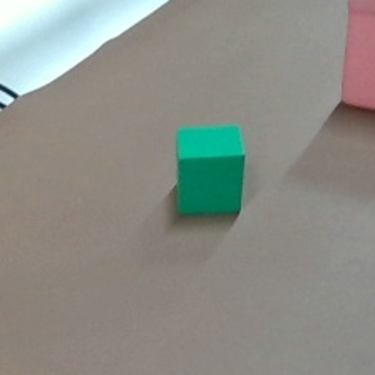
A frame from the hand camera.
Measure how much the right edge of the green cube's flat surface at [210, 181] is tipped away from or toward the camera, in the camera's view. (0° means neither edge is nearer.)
3° away.
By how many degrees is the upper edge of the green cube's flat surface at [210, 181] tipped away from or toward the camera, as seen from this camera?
33° toward.
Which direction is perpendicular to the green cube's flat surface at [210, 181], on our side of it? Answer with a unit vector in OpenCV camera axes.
x=0.02, y=0.54, z=-0.84
